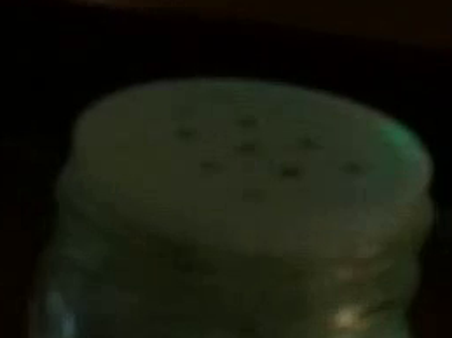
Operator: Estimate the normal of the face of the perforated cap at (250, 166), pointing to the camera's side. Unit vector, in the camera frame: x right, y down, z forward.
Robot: (0.13, -0.89, -0.44)
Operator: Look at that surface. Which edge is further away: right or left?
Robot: Right.
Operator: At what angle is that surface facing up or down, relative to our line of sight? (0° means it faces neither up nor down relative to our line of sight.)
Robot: Up by 64°.
